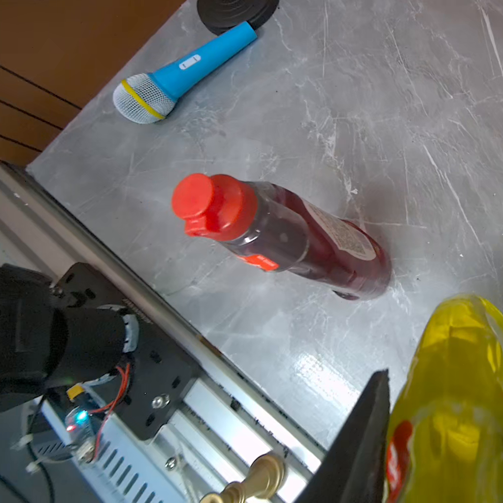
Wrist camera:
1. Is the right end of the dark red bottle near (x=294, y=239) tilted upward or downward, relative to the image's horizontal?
down
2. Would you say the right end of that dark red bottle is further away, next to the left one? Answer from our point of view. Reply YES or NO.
YES
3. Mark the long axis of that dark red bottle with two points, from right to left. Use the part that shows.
(x=389, y=280) and (x=176, y=187)
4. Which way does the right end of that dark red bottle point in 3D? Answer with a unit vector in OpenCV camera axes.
(0.75, 0.30, 0.59)
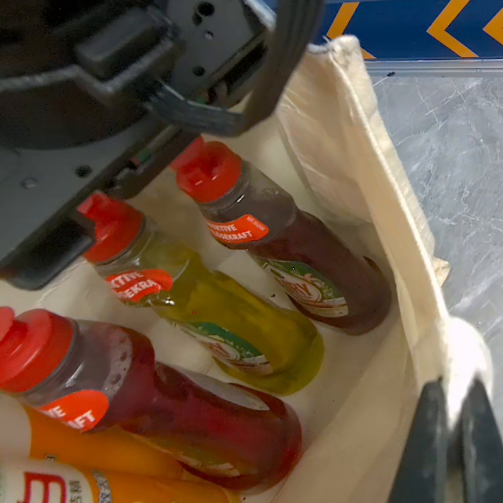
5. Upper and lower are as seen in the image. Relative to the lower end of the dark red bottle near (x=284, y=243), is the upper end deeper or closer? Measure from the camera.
closer
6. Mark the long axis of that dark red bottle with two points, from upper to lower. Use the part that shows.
(x=191, y=144) and (x=371, y=334)
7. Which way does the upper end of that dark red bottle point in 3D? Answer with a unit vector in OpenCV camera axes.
(-0.57, -0.56, -0.60)
